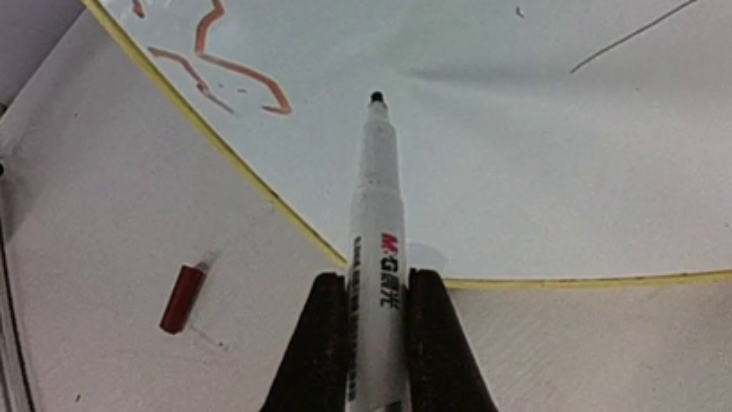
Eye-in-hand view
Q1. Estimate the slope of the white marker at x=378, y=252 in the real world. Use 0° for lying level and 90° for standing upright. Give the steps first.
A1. Ends: upper x=381, y=92; lower x=375, y=411
Axis, lower to upper (right, down, forward): [0.03, -0.70, 0.71]
Up: [-0.54, -0.27, -0.80]
Result: 23 degrees

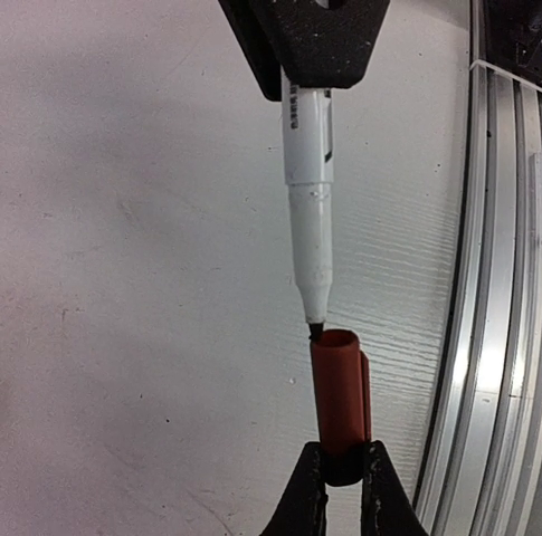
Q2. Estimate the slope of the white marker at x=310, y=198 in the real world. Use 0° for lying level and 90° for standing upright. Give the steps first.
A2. Ends: lower x=316, y=324; upper x=307, y=73
Axis, upper to lower (right, down, forward): [0.07, 0.97, 0.25]
Up: [0.00, -0.24, -0.97]
Result: 28 degrees

